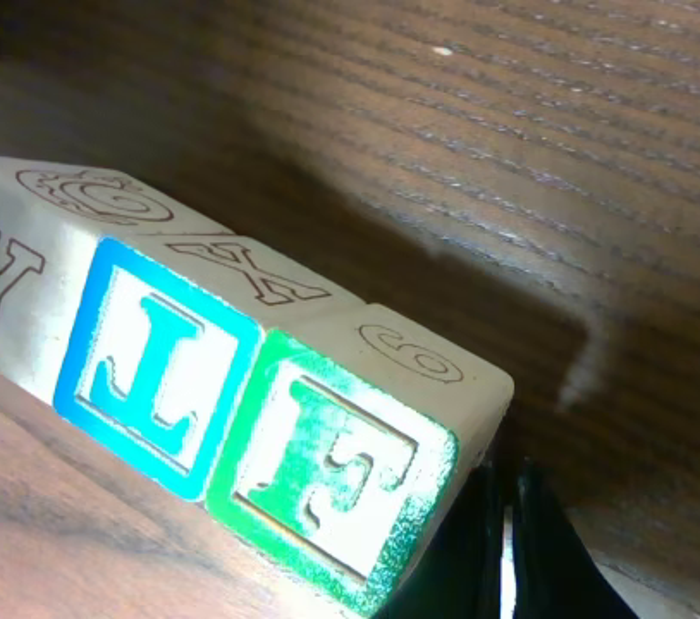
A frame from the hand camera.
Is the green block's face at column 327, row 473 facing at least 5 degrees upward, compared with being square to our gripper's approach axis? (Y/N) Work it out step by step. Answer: Normal (right, down, forward): x=-0.43, y=0.06, z=-0.90
Fingers: x=0.23, y=-0.42, z=0.88
Result: Y
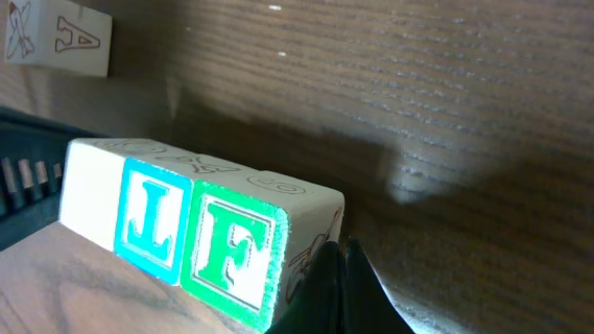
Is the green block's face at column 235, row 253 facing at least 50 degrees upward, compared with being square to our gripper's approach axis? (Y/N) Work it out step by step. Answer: Normal (right, down, forward): x=-0.49, y=0.01, z=-0.87
Fingers: x=0.10, y=-0.47, z=0.88
Result: N
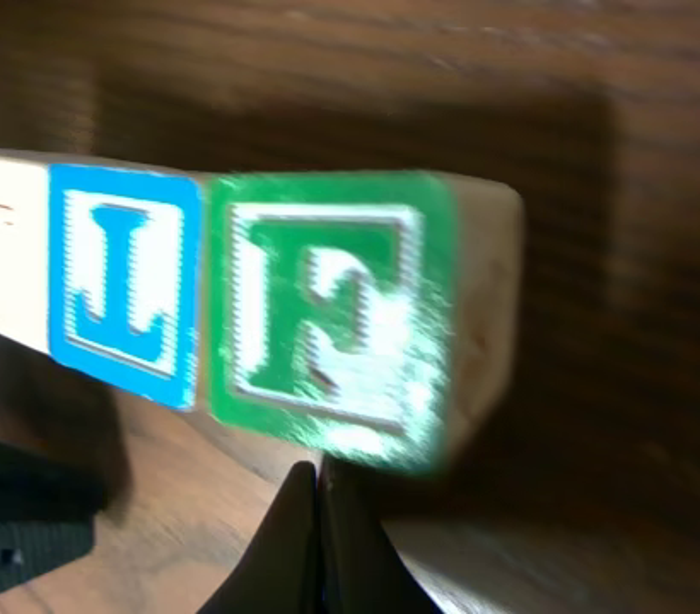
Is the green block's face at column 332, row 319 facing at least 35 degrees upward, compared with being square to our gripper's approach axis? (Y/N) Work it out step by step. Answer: Normal (right, down, forward): x=-0.43, y=0.15, z=-0.89
Fingers: x=-0.05, y=-0.42, z=0.91
Result: N
